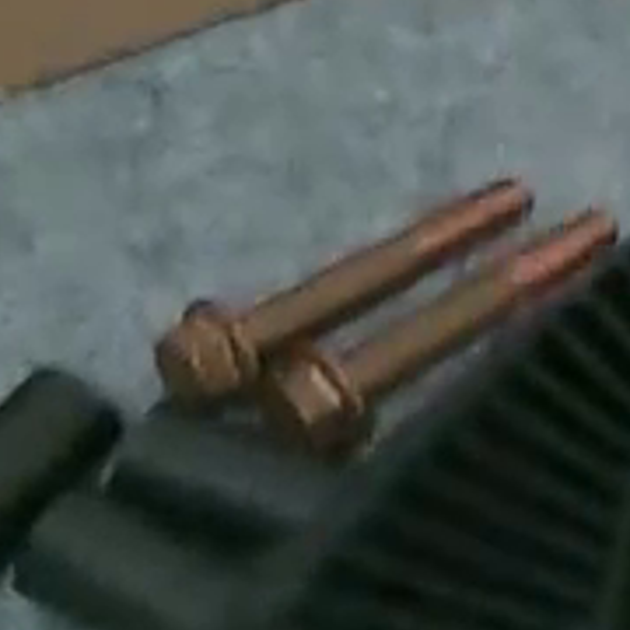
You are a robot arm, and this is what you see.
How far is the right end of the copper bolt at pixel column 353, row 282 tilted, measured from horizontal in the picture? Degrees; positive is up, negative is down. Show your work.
Ends: right column 529, row 192; left column 161, row 381
Result: 27
